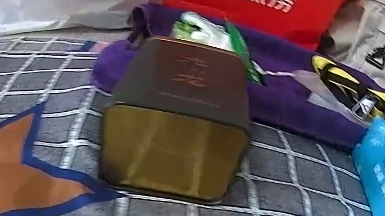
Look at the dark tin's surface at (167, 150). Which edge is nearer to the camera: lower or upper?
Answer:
the upper edge
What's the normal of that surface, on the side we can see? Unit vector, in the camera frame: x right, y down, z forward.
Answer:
[-0.07, 0.51, -0.86]
